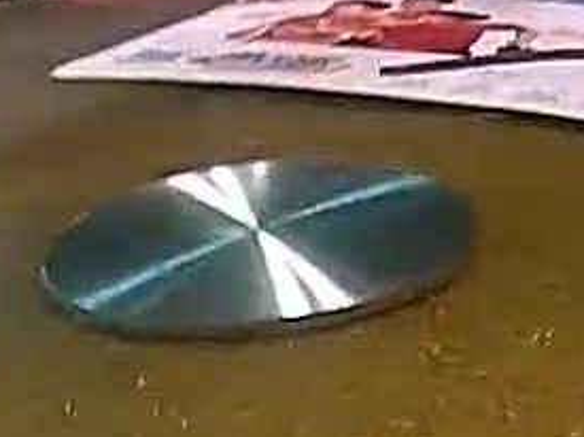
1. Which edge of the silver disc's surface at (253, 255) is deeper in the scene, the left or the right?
the left edge
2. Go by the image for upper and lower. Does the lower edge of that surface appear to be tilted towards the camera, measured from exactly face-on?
yes
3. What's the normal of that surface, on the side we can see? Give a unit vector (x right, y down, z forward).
(-0.12, -0.91, -0.40)
